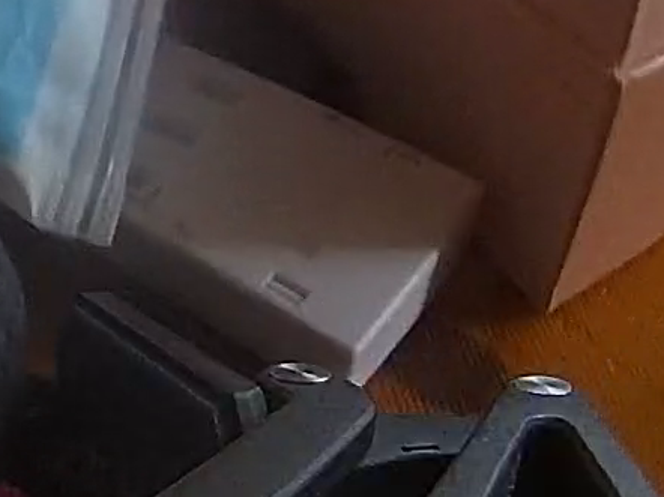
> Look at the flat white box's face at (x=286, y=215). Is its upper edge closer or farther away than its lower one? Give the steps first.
Normal (right, down, forward): (0.15, -0.70, -0.70)
Result: farther away
